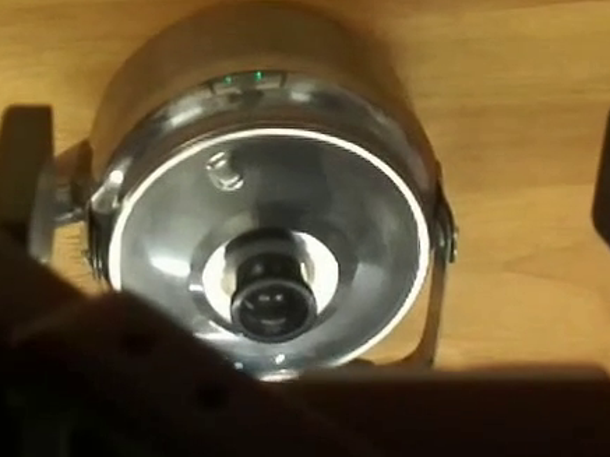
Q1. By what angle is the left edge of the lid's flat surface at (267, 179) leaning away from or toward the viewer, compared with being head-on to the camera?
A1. toward the viewer by 6°

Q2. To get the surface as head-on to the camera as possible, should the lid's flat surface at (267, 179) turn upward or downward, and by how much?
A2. turn it upward by 31°

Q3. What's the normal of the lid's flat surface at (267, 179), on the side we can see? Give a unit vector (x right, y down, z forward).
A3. x=0.11, y=0.55, z=-0.83

